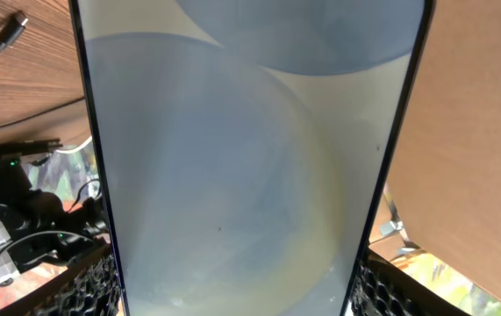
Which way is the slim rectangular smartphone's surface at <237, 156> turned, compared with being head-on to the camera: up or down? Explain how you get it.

Normal (right, down, forward): [-0.01, 0.36, -0.93]
Result: Down.

